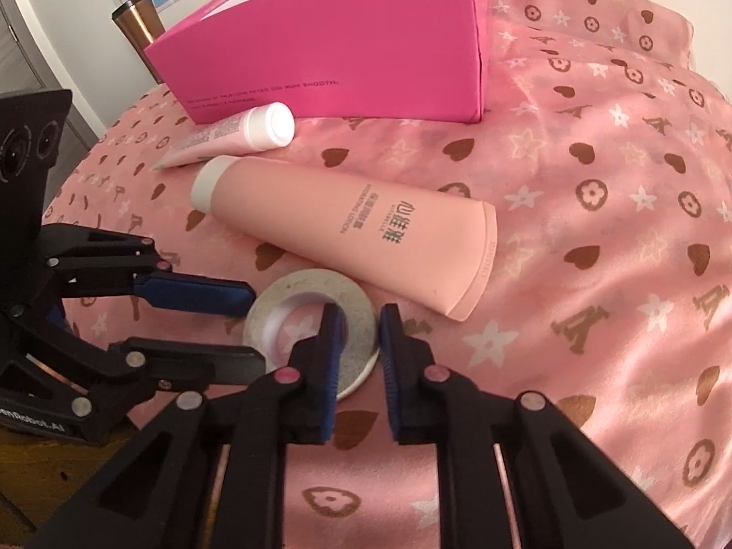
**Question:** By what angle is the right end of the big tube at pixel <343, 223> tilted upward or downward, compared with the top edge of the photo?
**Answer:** 18° down

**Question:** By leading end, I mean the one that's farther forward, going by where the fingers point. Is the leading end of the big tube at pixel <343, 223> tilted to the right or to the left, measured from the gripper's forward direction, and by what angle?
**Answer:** 66° left

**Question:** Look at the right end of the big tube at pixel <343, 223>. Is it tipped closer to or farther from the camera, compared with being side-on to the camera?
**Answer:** Closer

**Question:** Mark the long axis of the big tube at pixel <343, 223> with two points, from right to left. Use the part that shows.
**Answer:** <492, 270> and <195, 176>

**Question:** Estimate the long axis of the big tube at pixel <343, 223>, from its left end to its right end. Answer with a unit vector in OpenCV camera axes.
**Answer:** x=0.90, y=0.33, z=-0.27

